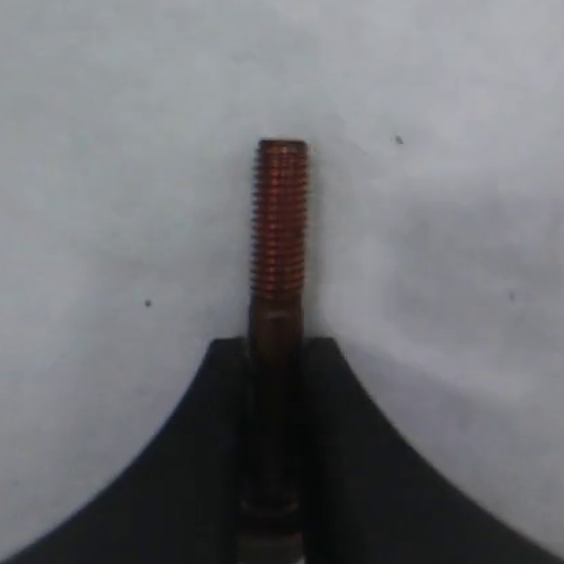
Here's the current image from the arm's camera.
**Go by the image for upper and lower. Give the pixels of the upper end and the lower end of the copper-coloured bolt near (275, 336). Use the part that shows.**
(281, 140) and (269, 560)

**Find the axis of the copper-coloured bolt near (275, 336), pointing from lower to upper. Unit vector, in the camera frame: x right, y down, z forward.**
x=0.03, y=-1.00, z=-0.06

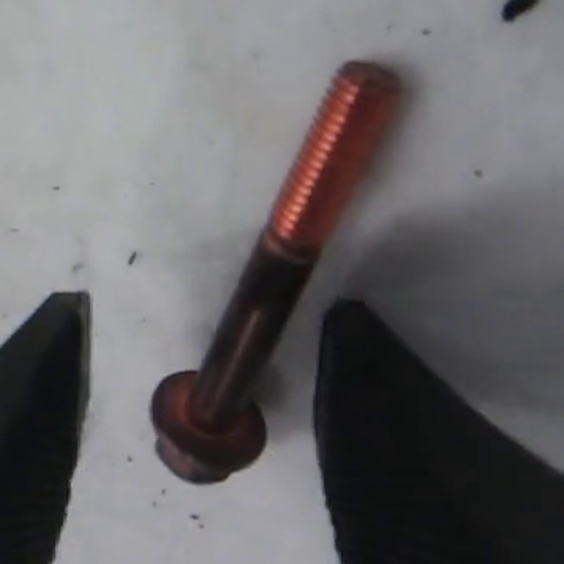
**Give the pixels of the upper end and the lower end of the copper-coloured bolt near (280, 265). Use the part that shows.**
(377, 65) and (179, 476)

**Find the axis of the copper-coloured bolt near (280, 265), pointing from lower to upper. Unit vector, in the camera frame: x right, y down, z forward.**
x=0.39, y=-0.77, z=-0.51

